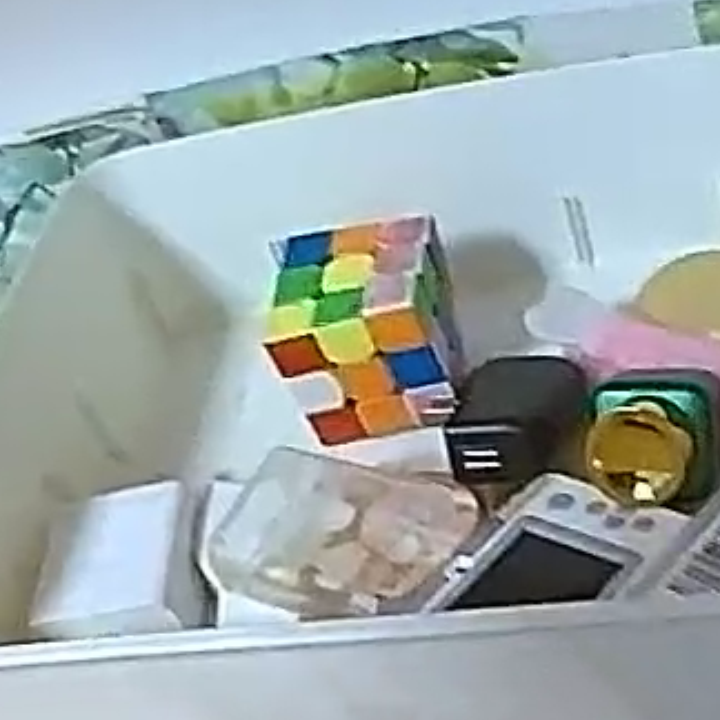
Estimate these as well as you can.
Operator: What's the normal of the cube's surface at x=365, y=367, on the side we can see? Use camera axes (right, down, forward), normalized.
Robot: (-0.08, 0.67, -0.74)
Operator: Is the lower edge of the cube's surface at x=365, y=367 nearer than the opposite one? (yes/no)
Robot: No.
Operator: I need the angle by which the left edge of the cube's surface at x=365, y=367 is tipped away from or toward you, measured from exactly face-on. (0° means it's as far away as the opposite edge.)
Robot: Away from me by 6 degrees.
